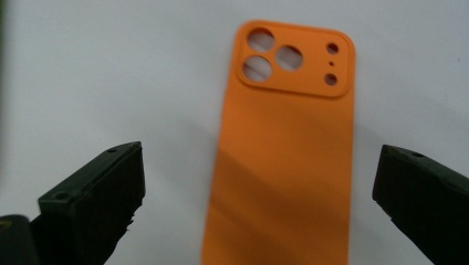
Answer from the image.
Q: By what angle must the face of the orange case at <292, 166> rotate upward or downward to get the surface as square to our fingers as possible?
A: turn it down by 28 deg
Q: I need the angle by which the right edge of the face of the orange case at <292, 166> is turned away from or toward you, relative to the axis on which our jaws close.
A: 0 deg
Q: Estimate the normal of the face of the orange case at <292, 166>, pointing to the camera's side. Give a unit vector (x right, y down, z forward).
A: [0.01, -0.17, -0.98]
